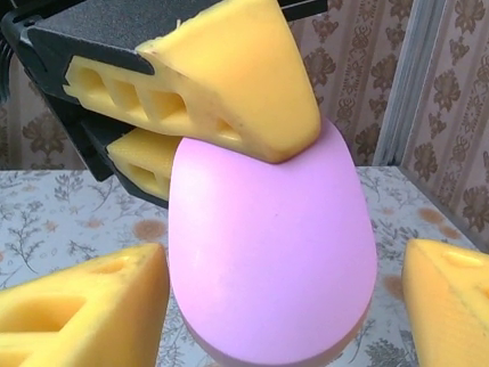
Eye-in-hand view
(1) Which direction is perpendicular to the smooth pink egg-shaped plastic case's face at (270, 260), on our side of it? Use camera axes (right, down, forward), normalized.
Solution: (-0.01, -0.47, -0.88)
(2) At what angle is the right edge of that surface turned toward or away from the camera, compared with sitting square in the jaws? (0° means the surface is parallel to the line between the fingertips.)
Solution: away by 4°
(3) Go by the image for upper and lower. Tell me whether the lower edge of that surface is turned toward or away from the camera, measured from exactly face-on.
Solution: toward
